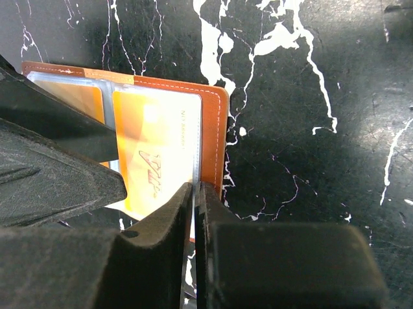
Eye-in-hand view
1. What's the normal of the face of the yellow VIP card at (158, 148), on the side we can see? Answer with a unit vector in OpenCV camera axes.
x=-0.42, y=0.33, z=-0.85
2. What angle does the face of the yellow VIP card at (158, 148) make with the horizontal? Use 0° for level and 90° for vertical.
3 degrees
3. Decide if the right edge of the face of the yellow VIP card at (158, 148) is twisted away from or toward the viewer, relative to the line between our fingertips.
toward the viewer
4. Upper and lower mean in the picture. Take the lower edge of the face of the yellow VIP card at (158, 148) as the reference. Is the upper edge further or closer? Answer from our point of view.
closer
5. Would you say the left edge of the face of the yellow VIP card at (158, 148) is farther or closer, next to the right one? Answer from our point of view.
farther
